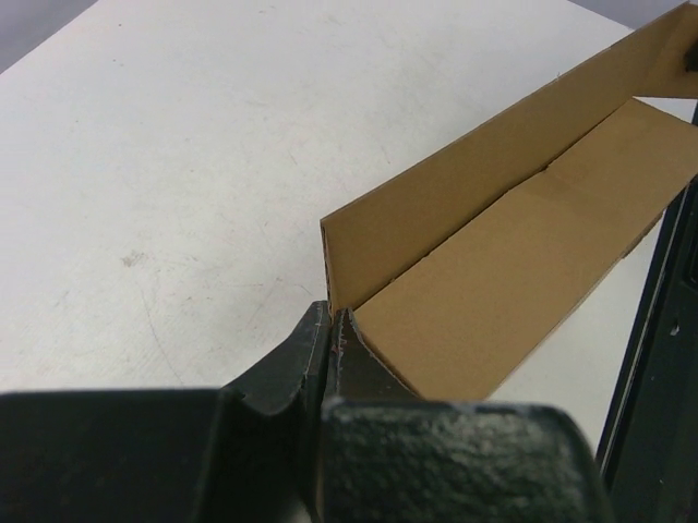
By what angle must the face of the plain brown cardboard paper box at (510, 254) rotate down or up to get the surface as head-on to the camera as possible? Turn it 38 deg down
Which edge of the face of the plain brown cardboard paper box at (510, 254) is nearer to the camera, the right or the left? The left edge
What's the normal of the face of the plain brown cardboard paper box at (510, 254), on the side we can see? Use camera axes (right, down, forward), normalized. x=0.08, y=-0.56, z=-0.83
